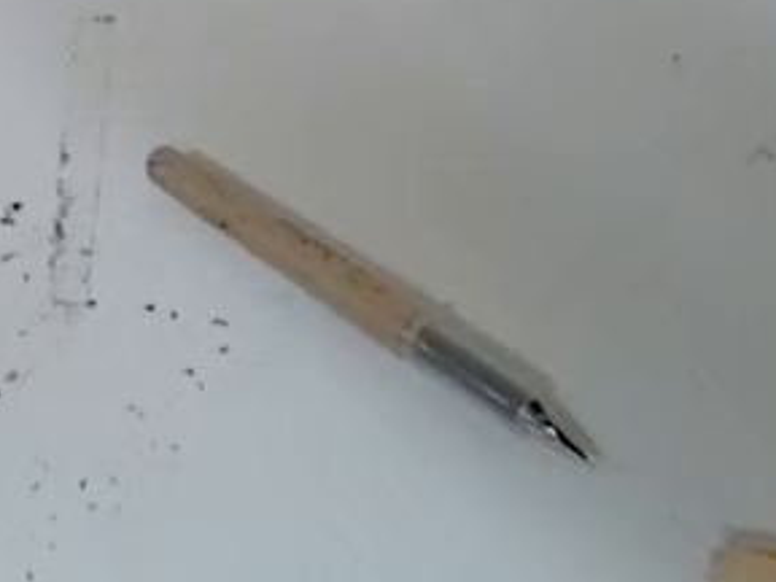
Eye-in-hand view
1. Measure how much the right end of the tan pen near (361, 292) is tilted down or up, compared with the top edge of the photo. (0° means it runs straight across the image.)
33° down
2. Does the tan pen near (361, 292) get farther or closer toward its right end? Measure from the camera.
closer
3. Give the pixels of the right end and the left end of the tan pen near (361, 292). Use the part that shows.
(598, 448) and (150, 153)
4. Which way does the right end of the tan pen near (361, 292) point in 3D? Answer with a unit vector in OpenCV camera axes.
(0.77, 0.47, -0.43)
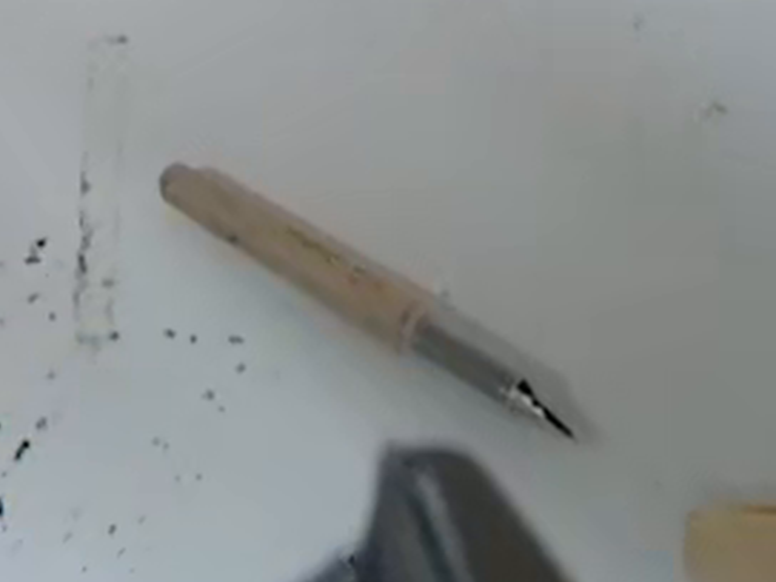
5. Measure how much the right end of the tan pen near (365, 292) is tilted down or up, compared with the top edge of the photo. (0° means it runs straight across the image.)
31° down
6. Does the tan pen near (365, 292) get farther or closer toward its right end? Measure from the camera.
closer
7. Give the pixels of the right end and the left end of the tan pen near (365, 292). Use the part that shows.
(586, 425) and (163, 170)
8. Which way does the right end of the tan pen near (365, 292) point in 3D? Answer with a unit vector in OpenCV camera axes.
(0.74, 0.37, -0.55)
